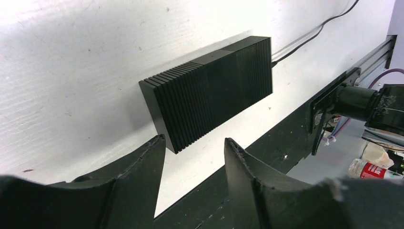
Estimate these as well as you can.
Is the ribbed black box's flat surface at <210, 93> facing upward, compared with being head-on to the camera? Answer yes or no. no
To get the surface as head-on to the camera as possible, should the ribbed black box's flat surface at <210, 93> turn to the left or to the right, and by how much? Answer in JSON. {"turn": "left", "degrees": 40}
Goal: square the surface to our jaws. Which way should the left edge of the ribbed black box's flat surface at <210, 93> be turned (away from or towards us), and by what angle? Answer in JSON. {"turn": "away", "degrees": 37}
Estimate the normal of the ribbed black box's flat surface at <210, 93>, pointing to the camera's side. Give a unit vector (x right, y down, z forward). (0.60, 0.28, -0.75)
